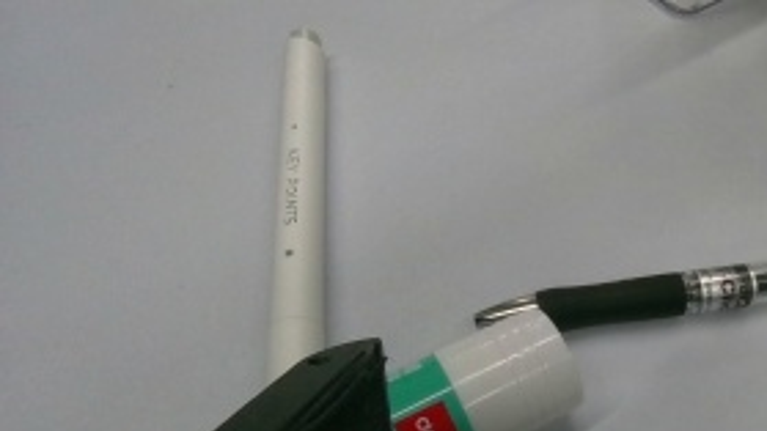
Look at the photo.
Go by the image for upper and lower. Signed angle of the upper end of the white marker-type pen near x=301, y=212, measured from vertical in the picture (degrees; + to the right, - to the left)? 2
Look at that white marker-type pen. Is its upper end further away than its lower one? Yes.
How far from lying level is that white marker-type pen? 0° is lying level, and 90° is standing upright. 0°.
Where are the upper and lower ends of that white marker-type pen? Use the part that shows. x=308, y=30 and x=294, y=380
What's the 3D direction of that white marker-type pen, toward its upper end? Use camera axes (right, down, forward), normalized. [-0.02, -0.74, 0.68]
